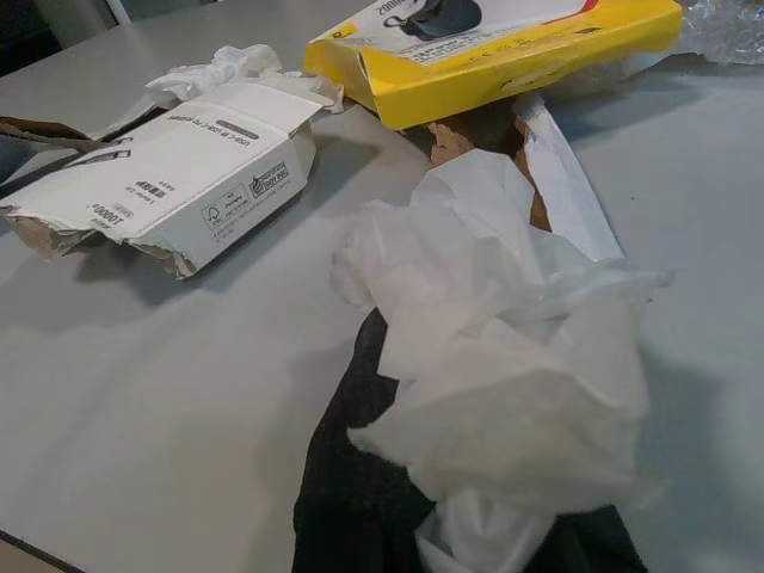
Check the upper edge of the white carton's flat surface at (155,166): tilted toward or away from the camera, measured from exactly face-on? away
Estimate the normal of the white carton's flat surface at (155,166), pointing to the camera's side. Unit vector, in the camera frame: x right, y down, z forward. [-0.02, -0.68, -0.74]
